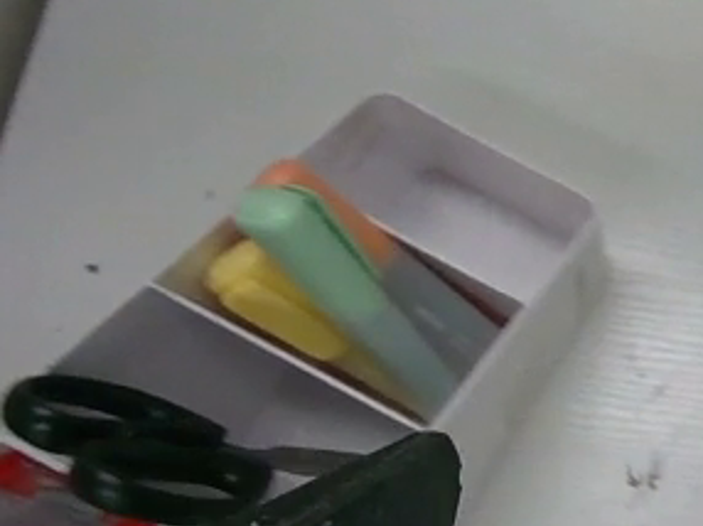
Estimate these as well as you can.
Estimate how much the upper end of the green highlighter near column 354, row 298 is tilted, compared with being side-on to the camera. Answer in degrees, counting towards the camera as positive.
36
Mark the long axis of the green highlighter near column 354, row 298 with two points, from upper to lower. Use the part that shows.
column 257, row 185 and column 445, row 403
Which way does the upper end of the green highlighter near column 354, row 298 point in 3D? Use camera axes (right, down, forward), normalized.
(-0.50, -0.66, -0.56)
